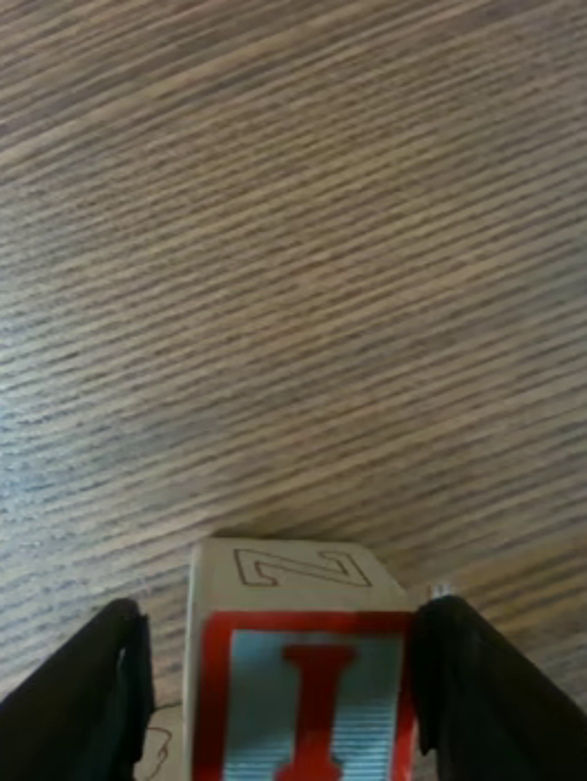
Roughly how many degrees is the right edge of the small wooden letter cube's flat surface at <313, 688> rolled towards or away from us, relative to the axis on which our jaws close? Away from us by 8°.
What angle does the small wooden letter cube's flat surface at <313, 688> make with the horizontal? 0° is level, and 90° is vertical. 9°.
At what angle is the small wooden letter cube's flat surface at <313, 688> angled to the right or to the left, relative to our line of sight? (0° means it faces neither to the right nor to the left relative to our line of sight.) To the right by 11°.
